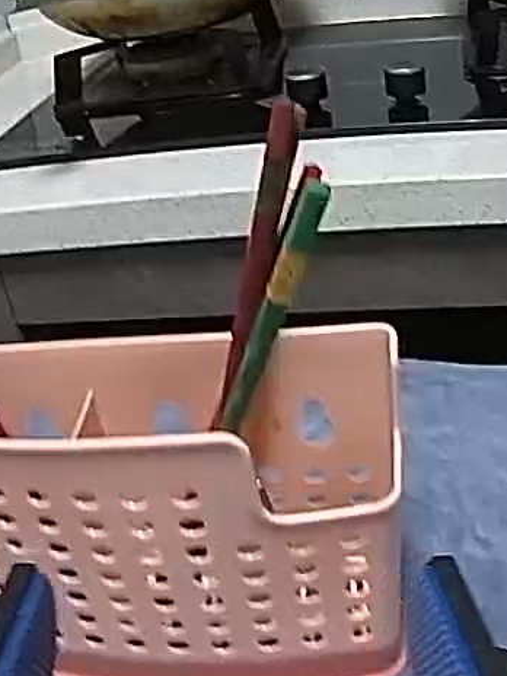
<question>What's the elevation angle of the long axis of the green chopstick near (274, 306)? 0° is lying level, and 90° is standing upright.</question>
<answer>65 degrees</answer>
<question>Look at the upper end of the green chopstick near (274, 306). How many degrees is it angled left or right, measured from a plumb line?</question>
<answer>23 degrees right</answer>
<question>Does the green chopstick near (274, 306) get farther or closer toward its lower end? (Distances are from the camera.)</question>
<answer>farther</answer>
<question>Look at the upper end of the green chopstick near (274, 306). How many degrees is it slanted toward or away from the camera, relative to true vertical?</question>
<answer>10 degrees toward</answer>
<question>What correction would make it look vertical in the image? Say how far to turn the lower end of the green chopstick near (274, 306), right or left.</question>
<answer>turn it 20 degrees right</answer>
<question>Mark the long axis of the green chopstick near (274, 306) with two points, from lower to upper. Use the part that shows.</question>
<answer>(228, 431) and (320, 180)</answer>
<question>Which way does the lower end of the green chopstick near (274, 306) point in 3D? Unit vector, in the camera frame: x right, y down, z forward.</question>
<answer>(-0.27, 0.74, 0.62)</answer>
